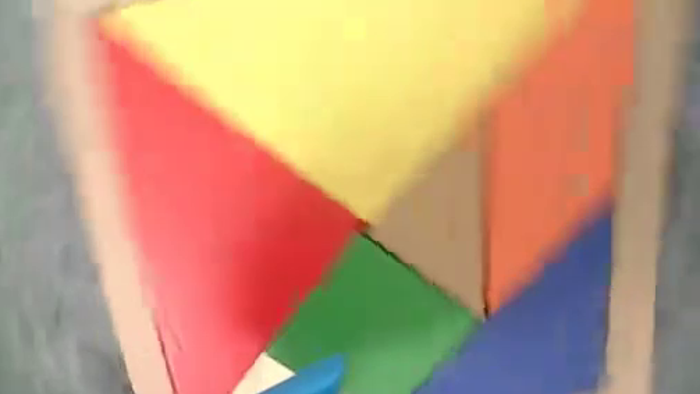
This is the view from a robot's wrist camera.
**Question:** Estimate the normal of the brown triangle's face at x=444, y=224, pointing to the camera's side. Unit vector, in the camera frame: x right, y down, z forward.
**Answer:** (0.10, 0.22, -0.97)

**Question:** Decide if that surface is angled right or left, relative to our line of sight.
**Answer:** Right.

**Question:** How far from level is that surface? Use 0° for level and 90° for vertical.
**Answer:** 1 deg.

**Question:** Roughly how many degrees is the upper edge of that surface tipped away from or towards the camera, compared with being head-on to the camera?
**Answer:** 16 deg towards.

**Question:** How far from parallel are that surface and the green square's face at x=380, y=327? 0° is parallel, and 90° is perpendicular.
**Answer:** 1 deg.

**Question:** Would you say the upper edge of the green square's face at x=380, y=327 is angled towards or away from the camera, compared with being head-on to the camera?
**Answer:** Towards.

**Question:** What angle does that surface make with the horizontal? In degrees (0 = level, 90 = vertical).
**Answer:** 0 deg.

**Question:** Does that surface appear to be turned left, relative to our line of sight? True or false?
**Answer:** False.

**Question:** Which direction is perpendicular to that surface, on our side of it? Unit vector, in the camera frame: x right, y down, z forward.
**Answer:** (0.09, 0.21, -0.97)

